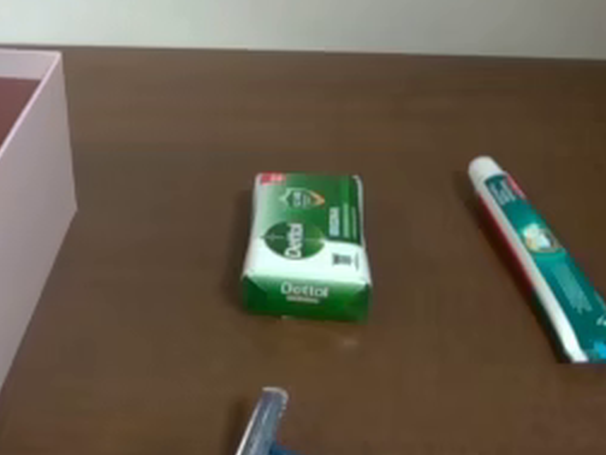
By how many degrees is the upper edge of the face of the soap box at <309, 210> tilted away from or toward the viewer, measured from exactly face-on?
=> away by 54°
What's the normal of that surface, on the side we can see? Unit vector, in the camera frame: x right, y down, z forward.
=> [0.06, -0.79, -0.61]
